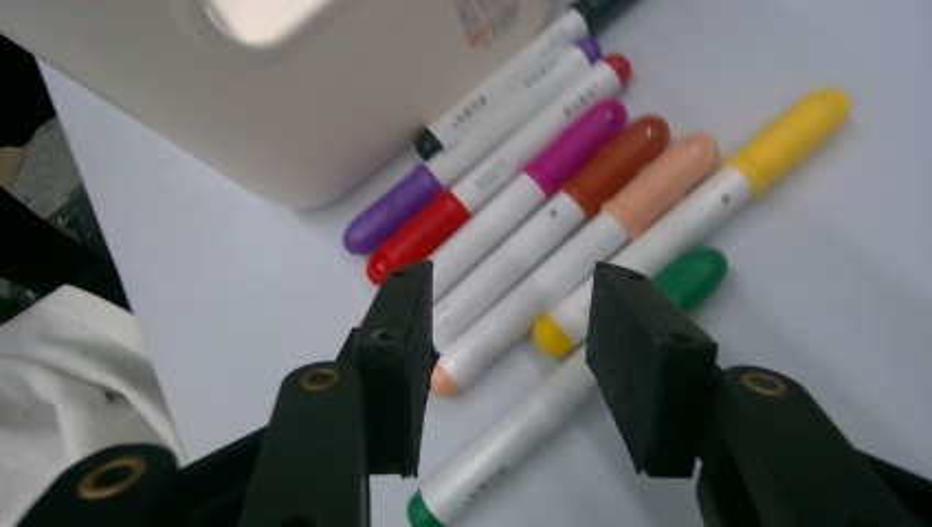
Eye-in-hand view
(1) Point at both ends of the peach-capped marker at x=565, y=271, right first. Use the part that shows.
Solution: x=713, y=139 and x=431, y=389
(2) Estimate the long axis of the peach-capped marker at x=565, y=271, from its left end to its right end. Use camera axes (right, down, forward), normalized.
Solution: (0.75, -0.66, 0.00)
